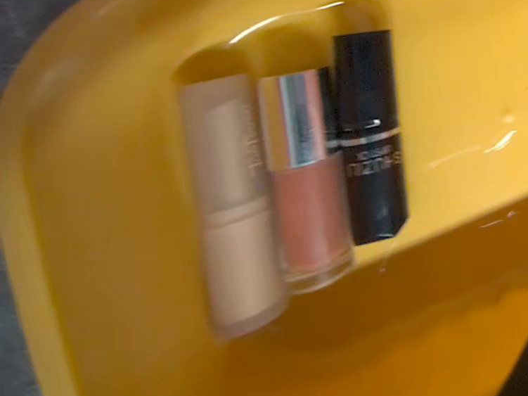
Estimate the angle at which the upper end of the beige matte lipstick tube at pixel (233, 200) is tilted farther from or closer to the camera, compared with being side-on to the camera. 12° closer
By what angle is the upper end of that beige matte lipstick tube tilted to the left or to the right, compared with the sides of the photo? 8° left
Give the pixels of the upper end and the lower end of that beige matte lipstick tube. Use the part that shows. (216, 79) and (252, 330)
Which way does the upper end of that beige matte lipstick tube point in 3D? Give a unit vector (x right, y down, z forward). [-0.23, -0.95, -0.22]
